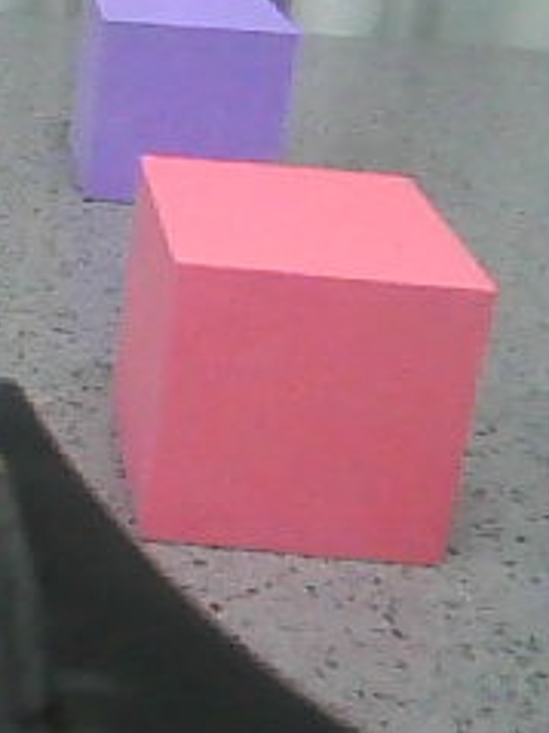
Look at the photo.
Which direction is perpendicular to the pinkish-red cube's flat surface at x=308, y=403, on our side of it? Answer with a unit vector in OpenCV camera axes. (0.14, 0.46, -0.87)
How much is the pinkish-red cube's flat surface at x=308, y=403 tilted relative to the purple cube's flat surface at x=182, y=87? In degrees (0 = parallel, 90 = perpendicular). 4°.
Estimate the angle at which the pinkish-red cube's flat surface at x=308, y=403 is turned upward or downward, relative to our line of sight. 29° down.
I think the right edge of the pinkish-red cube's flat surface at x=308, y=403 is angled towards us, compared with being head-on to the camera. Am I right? Nope.
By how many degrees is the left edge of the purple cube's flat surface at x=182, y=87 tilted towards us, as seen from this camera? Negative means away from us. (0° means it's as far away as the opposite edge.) 9
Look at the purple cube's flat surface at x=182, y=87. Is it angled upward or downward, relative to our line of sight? Down.
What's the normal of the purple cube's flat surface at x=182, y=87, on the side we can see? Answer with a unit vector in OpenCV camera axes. (0.19, 0.50, -0.85)
